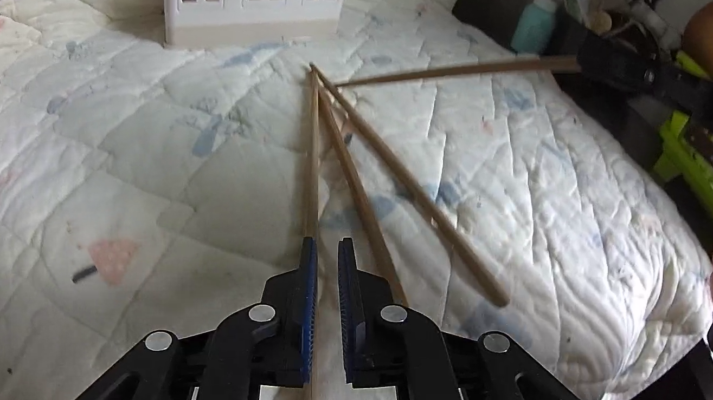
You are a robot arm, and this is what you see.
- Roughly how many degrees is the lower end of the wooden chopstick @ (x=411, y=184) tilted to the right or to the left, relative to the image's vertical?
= 39 degrees right
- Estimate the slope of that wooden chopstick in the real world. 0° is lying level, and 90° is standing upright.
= 1 degree
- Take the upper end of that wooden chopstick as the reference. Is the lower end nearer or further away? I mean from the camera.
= Nearer
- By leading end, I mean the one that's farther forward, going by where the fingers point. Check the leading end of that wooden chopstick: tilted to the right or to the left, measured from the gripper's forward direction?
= Left
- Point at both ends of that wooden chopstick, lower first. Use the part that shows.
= (x=504, y=306) and (x=311, y=66)
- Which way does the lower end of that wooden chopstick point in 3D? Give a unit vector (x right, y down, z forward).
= (0.50, 0.73, -0.46)
